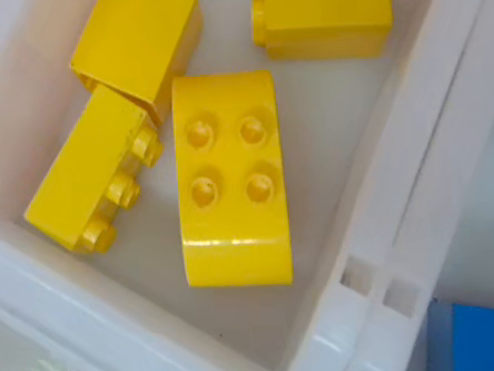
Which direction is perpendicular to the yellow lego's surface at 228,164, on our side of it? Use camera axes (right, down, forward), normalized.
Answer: (-0.02, -0.19, -0.98)
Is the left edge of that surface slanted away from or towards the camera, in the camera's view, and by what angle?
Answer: 2° away
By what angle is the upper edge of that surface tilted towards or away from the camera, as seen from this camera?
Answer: 13° away
